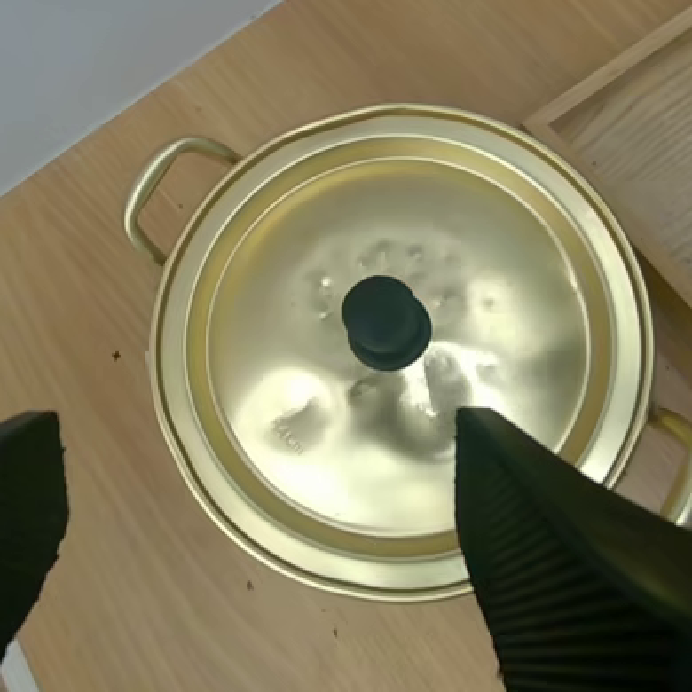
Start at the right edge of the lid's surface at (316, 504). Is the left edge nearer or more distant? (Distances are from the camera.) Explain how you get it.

Normal (right, down, forward): x=-0.17, y=-0.18, z=-0.97
Result: more distant

